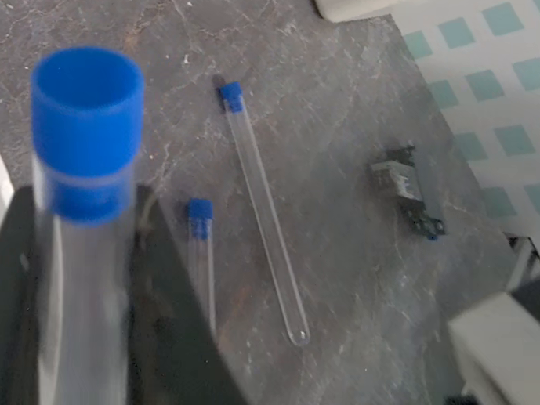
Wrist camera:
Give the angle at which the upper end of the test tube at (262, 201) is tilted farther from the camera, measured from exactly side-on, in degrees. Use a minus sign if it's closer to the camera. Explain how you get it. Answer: Ends: upper (228, 83); lower (303, 345)
Axis, lower to upper (right, down, forward): x=-0.24, y=-0.95, z=-0.20
Result: -12
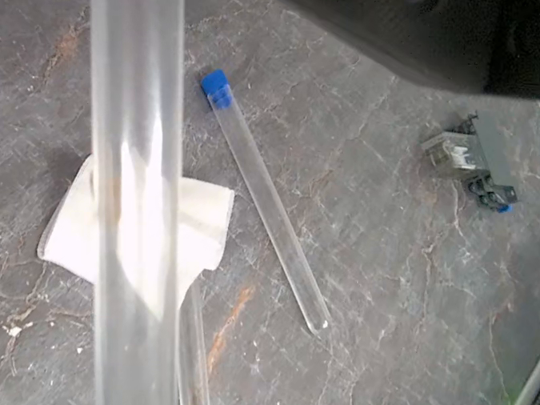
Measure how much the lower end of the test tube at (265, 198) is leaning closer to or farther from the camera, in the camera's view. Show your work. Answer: Ends: lower (323, 331); upper (210, 72)
Axis, upper to lower (right, down, forward): x=0.41, y=0.91, z=-0.10
Result: Closer by 6°
